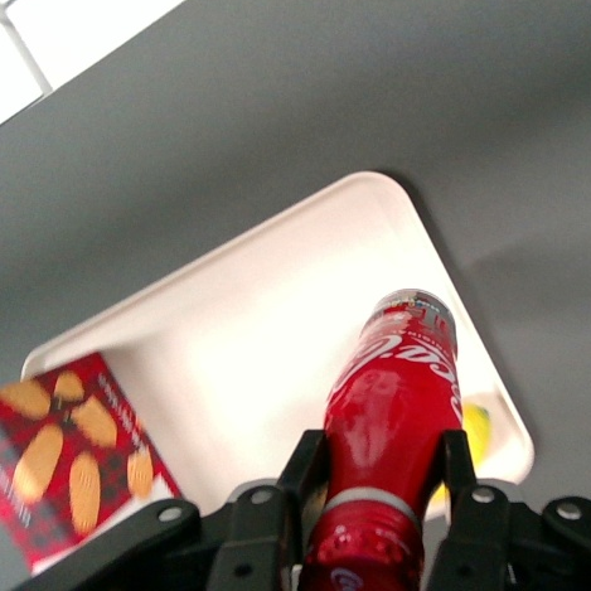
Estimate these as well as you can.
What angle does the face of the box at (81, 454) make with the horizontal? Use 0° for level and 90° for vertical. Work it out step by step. Normal (right, down, forward): [0.78, -0.45, -0.43]
Up: [-0.32, 0.19, -0.93]
Result: 86°
